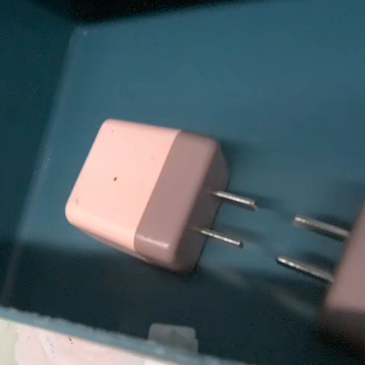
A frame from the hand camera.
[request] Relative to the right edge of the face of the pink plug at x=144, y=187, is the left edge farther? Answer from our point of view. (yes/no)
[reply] Yes.
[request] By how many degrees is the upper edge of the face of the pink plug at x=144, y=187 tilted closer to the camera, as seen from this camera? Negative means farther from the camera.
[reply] -21
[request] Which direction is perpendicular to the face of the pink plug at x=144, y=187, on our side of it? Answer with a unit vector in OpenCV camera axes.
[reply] x=-0.22, y=-0.36, z=-0.91
